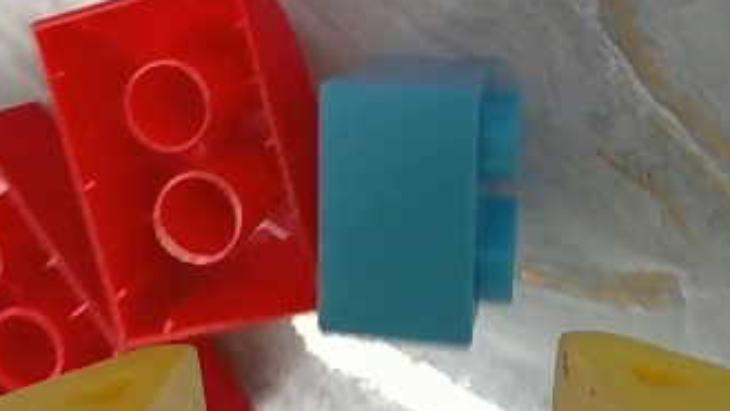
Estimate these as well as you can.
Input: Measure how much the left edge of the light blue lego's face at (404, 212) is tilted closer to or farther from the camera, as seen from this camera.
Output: 10° farther
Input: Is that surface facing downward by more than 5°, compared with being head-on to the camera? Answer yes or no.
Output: yes
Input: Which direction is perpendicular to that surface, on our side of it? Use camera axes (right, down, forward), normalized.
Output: [-0.21, 0.24, -0.95]
